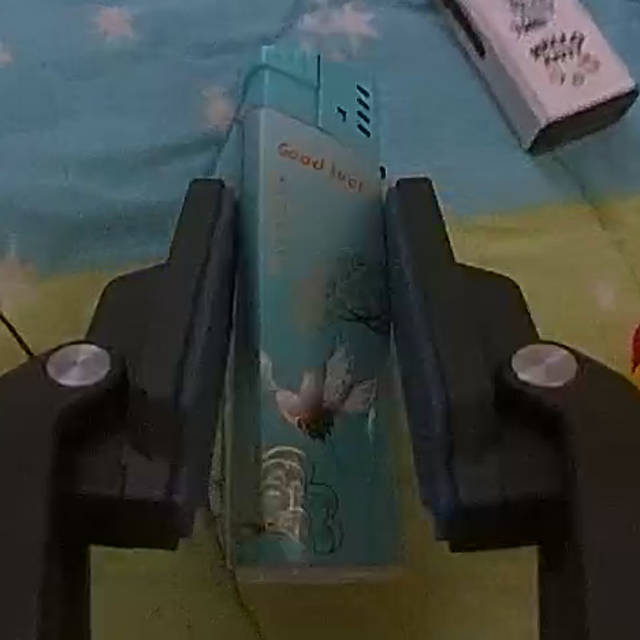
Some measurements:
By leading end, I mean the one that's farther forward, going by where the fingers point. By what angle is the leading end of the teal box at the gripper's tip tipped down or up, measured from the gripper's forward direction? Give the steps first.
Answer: Ends: upper (299, 45); lower (311, 579)
Axis, lower to upper (right, down, forward): x=-0.03, y=-0.97, z=0.25
Fingers: x=-0.02, y=-0.61, z=0.79
Result: 38 degrees up
